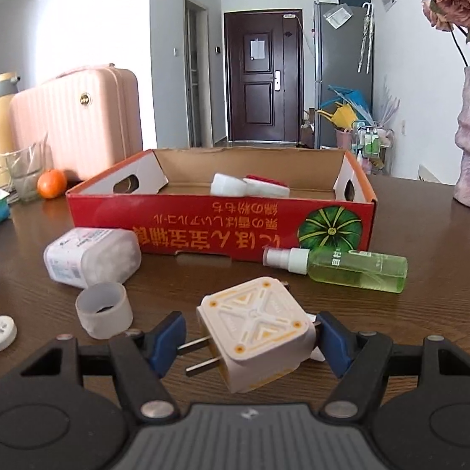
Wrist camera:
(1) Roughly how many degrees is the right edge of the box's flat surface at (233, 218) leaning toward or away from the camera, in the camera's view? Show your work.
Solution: Normal (right, down, forward): x=-0.21, y=0.50, z=-0.84
Result: 14° toward
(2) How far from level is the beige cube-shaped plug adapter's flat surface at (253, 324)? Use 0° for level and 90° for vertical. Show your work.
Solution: Normal (right, down, forward): x=-0.05, y=-0.81, z=-0.59
Up: x=-0.04, y=-0.89, z=-0.45
Result: 9°
